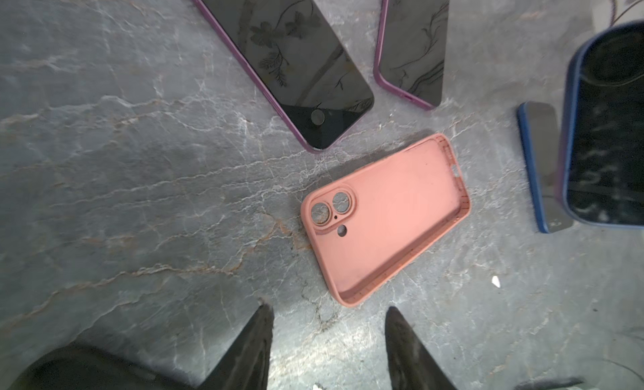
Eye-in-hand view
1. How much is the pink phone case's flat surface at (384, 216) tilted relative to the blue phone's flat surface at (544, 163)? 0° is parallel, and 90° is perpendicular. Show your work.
Normal (right, down, forward): x=0.38, y=-0.12, z=-0.92
Other normal: x=0.35, y=-0.08, z=-0.93
Result: 3 degrees.
